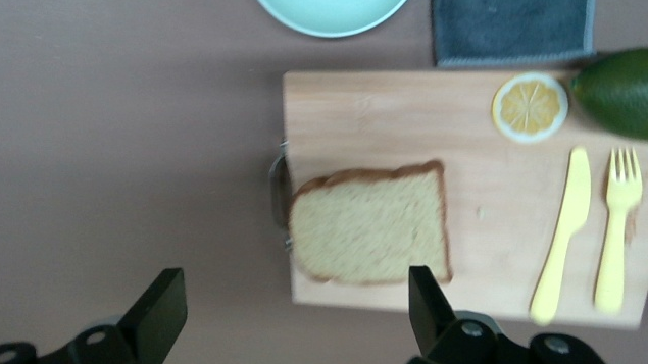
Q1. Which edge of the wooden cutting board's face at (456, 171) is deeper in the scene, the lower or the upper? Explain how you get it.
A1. Normal (right, down, forward): x=-0.12, y=0.40, z=-0.91
Result: The lower edge

